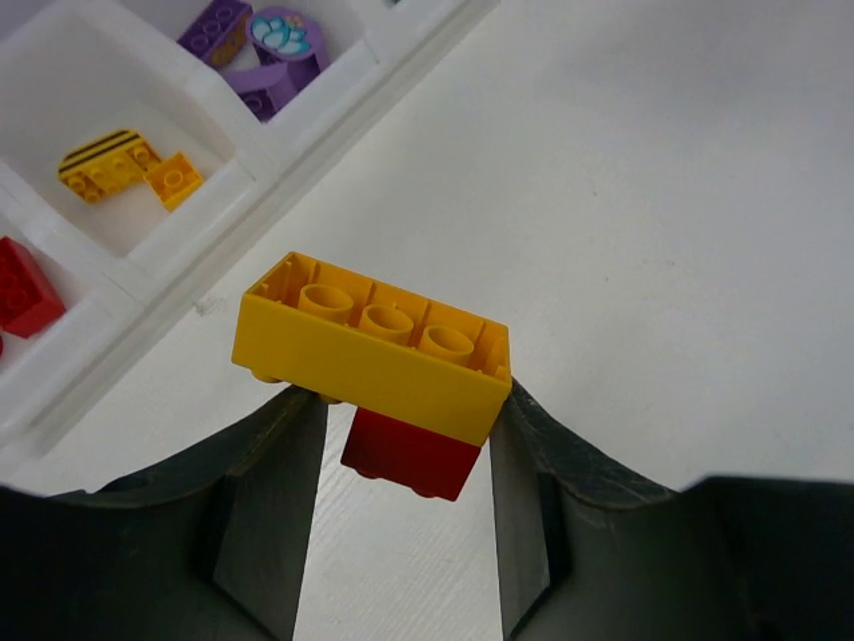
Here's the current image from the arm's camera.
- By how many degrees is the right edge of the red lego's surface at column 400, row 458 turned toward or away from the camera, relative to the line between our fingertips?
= 8° toward the camera.
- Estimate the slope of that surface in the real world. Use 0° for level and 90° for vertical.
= 42°.
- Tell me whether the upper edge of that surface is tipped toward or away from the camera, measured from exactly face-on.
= Toward the camera.
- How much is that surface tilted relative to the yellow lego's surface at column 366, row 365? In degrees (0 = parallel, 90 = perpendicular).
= 2°.
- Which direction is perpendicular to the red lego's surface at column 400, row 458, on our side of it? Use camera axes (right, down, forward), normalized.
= [-0.14, 0.38, -0.91]
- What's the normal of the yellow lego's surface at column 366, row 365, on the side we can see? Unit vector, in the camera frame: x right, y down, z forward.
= [-0.10, 0.39, -0.91]
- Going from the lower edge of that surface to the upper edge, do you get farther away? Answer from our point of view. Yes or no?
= No.
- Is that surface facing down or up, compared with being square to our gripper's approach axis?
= Up.
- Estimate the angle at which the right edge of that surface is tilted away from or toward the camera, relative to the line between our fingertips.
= 6° toward the camera.
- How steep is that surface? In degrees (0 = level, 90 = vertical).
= 42°.
